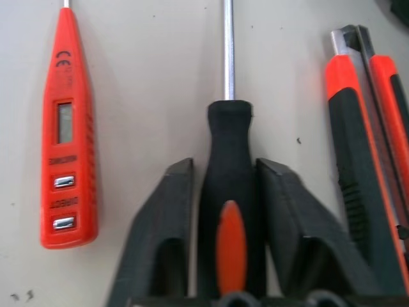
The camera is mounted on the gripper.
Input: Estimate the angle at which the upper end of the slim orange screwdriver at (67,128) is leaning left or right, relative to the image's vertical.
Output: 0°
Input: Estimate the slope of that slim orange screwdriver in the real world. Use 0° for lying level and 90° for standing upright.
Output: 5°
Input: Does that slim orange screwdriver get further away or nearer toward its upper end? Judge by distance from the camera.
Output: further away
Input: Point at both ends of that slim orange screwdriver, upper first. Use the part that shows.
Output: (68,0) and (66,247)
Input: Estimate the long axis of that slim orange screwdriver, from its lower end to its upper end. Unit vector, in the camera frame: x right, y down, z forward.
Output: x=-0.18, y=-0.93, z=0.34
